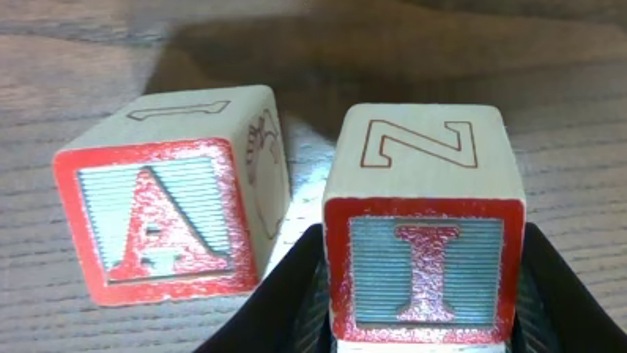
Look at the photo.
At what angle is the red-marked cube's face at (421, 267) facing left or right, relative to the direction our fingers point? 2 deg left.
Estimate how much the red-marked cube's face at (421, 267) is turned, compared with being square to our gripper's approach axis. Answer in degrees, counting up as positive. 12
